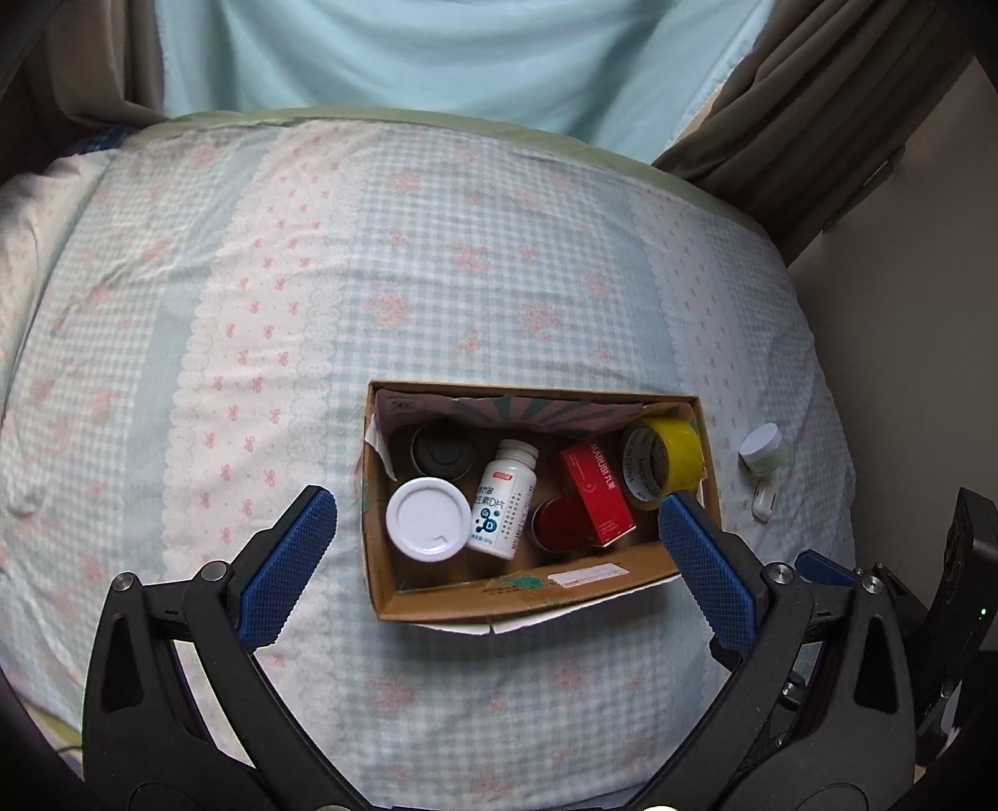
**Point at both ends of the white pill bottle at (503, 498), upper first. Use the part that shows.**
(519, 441) and (487, 554)

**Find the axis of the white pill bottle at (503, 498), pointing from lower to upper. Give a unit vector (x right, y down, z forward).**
[0.26, -0.86, 0.43]

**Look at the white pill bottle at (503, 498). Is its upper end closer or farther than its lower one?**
farther

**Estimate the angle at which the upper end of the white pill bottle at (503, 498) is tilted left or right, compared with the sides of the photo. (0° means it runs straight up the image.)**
16 degrees right

